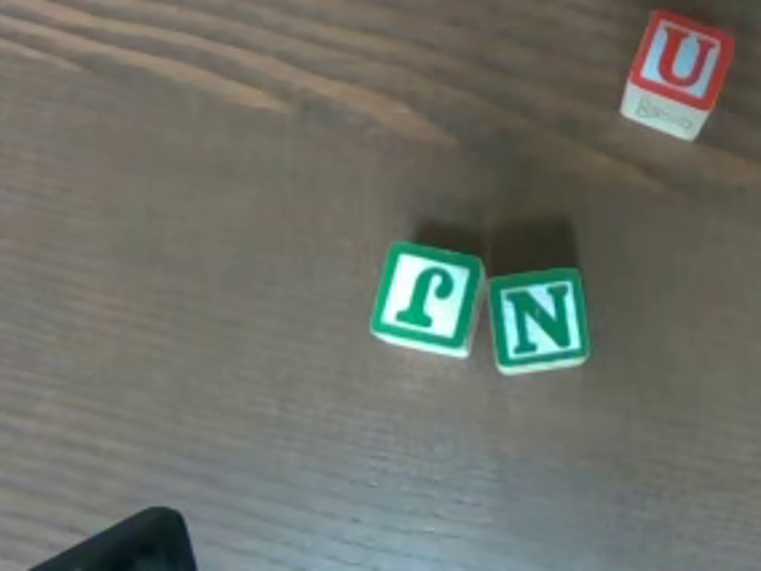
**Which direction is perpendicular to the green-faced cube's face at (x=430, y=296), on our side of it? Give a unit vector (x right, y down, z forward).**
x=-0.18, y=-0.15, z=-0.97

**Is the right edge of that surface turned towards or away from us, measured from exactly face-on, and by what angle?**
7 degrees towards us

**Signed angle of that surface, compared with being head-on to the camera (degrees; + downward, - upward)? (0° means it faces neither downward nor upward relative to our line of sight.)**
-8

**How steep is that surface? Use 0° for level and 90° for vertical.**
1 degree

